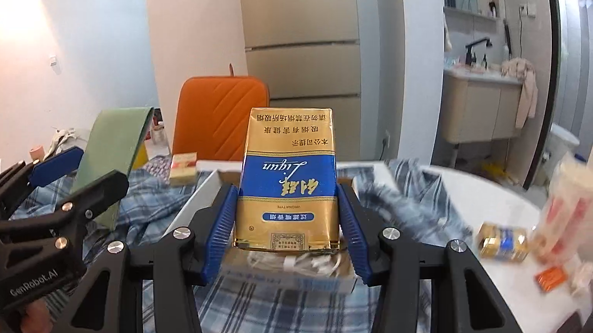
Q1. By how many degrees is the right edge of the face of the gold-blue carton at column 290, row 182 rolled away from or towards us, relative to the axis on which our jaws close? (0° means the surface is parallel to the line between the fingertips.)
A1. 6° towards us

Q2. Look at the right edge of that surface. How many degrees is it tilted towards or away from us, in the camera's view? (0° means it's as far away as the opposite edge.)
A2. 5° towards us

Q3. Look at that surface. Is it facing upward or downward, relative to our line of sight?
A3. upward

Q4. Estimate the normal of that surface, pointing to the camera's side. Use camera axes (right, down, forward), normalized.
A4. [-0.06, -0.42, -0.91]

